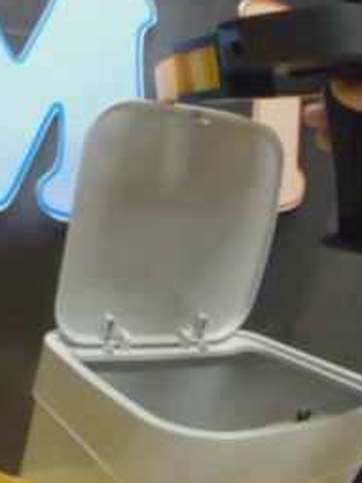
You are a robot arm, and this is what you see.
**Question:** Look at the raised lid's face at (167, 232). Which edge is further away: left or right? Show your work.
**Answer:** Normal (right, down, forward): (0.59, 0.20, -0.78)
Result: The right edge

